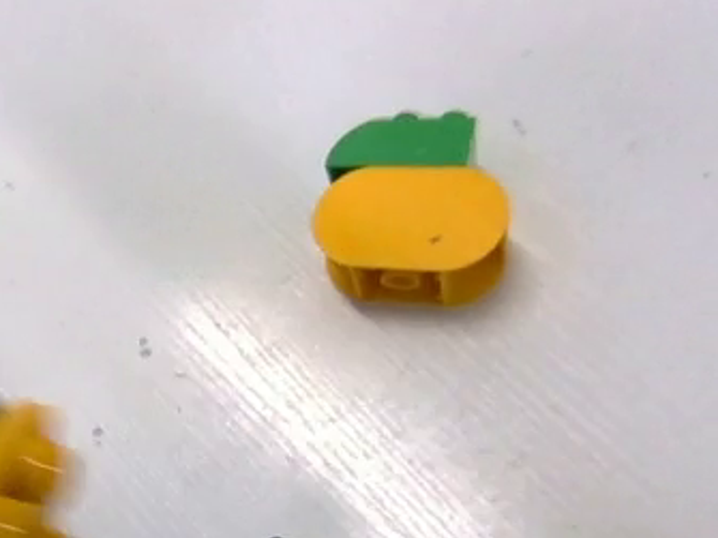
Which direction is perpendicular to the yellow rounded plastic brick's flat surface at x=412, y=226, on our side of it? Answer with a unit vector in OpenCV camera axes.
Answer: [-0.14, -0.42, -0.90]
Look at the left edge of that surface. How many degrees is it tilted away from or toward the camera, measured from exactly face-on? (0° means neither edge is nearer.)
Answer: 6° away
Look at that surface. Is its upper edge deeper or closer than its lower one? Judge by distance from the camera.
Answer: Deeper
